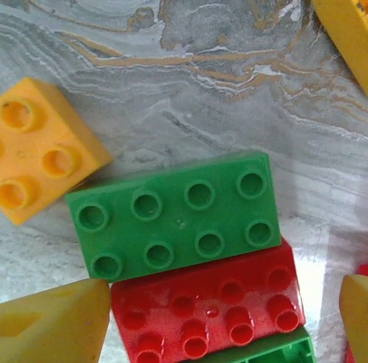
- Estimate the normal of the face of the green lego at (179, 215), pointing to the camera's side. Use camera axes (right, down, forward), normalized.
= (0.01, 0.19, -0.98)
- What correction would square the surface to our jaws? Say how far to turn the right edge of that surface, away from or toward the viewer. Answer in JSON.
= {"turn": "toward", "degrees": 8}
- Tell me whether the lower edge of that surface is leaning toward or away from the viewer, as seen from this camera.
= Away
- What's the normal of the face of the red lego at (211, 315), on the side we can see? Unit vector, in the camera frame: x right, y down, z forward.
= (-0.02, 0.16, -0.99)
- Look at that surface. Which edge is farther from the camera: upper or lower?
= Lower
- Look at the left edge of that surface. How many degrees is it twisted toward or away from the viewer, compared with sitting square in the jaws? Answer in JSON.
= {"direction": "toward", "degrees": 7}
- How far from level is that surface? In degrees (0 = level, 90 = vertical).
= 1 degree
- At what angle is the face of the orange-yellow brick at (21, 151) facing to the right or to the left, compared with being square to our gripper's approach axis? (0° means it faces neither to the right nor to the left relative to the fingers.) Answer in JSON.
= {"direction": "right", "degrees": 9}
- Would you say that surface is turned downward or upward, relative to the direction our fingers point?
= Up
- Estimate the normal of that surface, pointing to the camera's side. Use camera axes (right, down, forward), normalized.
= (0.02, 0.17, -0.99)
